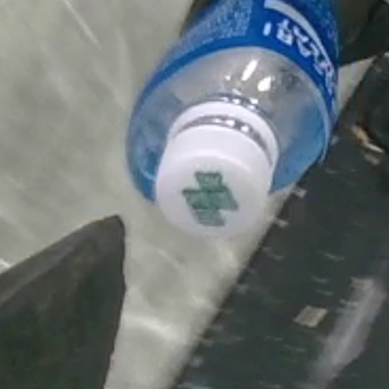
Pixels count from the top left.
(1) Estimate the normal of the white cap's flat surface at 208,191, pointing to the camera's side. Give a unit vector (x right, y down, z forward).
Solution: x=-0.21, y=0.59, z=-0.78
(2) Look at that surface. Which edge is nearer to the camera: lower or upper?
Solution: The upper edge
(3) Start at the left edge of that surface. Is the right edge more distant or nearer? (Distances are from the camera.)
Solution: Nearer
